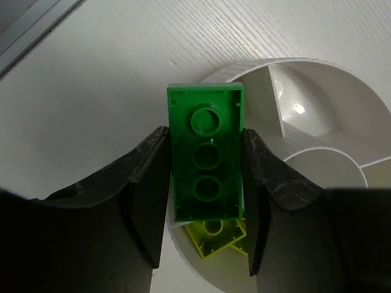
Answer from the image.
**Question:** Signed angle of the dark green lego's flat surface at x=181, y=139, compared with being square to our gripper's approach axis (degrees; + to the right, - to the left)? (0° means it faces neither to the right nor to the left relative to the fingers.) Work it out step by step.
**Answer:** Normal (right, down, forward): x=0.01, y=0.34, z=-0.94
Fingers: x=0.05, y=-0.86, z=0.52
Result: 6

